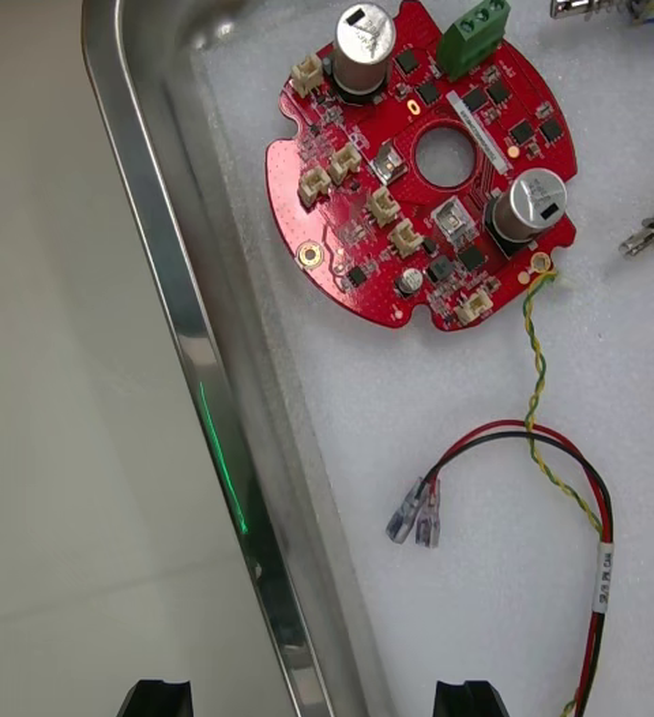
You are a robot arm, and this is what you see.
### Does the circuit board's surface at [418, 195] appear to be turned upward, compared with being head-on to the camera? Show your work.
Normal (right, down, forward): (0.08, -0.09, -0.99)
Result: yes

